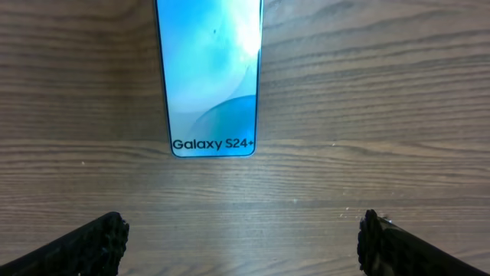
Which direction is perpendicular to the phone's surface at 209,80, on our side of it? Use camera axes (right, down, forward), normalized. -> x=0.09, y=0.43, z=-0.90
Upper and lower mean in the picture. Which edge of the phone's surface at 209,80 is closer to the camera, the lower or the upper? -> the upper edge
